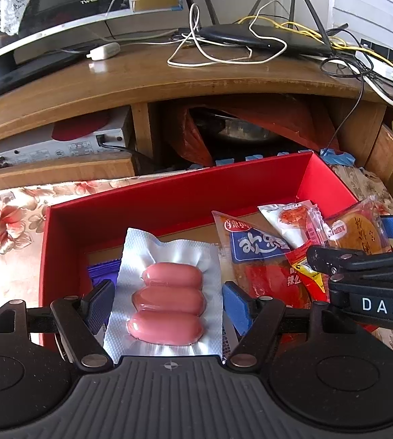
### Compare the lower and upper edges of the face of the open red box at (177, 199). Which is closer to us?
Upper.

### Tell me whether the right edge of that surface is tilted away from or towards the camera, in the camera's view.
Away.

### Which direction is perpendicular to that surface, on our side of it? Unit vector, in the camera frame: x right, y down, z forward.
[0.31, 0.60, -0.74]

